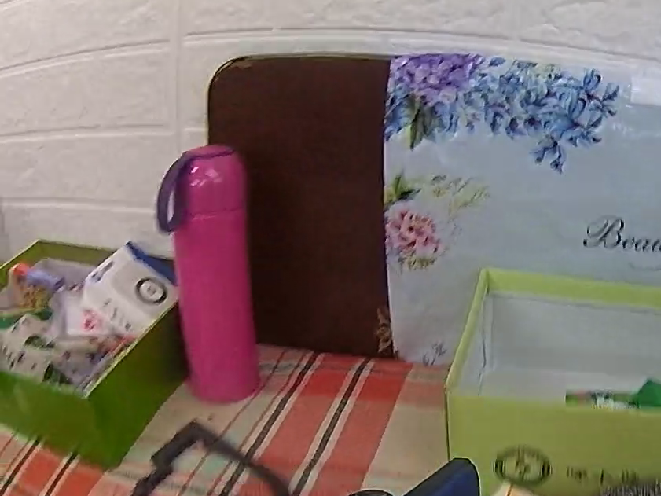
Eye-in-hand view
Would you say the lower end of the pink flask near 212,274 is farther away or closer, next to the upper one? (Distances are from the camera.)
Farther away
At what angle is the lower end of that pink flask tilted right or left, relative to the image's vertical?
Right by 5 degrees
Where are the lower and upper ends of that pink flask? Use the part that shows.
230,402 and 206,145
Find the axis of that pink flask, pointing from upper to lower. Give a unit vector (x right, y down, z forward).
(0.02, 0.95, 0.31)
